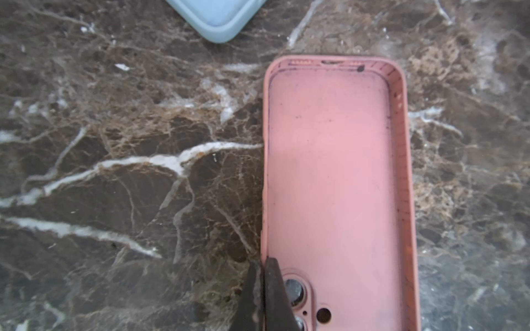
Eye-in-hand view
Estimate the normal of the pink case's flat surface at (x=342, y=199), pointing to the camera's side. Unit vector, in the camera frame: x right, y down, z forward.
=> (0.06, -0.05, -1.00)
